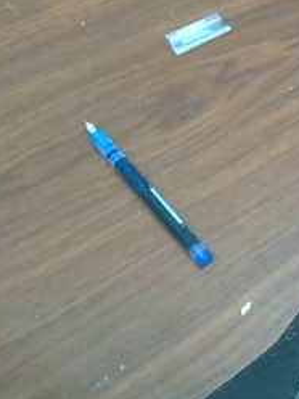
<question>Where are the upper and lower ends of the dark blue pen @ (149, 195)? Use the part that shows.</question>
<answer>(86, 123) and (209, 263)</answer>
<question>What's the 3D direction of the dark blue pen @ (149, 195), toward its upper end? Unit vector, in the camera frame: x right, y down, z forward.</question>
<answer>[-0.57, -0.70, 0.44]</answer>
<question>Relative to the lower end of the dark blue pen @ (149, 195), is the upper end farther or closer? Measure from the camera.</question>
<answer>farther</answer>
